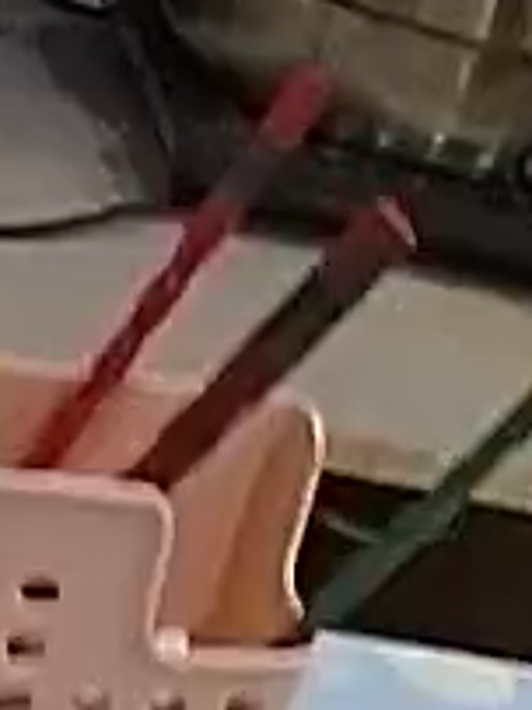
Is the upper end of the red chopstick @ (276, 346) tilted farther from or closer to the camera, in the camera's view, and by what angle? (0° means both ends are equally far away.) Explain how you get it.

Ends: upper (404, 208); lower (147, 485)
Axis, lower to upper (right, down, forward): x=0.66, y=-0.71, z=-0.23
Result: Closer to the camera by 13 degrees

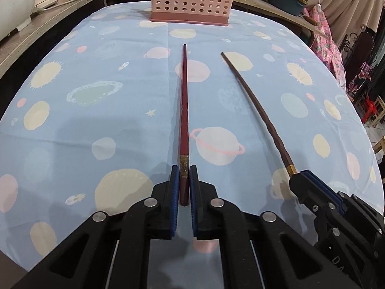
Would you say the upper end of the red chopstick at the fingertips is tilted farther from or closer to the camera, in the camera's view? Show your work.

Ends: upper (184, 44); lower (184, 206)
Axis, lower to upper (right, down, forward): x=-0.02, y=-0.86, z=0.51
Result: Farther from the camera

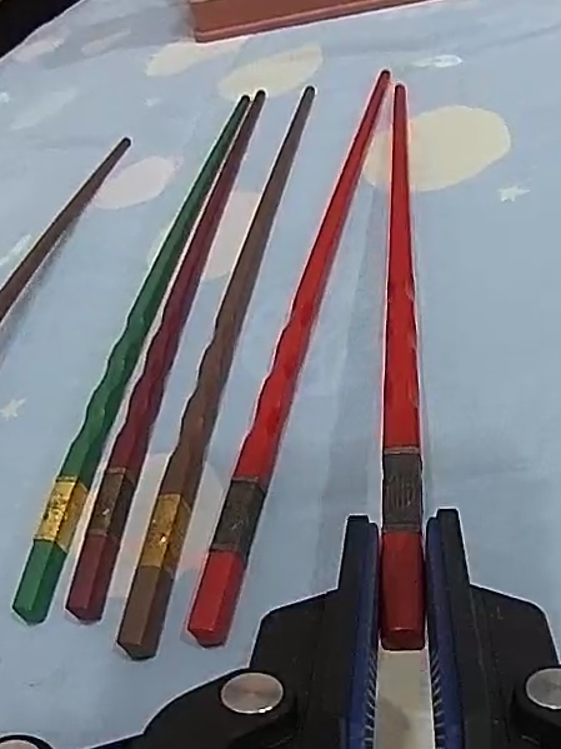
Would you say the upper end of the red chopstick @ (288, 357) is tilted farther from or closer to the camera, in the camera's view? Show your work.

Ends: upper (385, 72); lower (202, 644)
Axis, lower to upper (right, down, forward): x=0.24, y=-0.74, z=0.63
Result: Farther from the camera

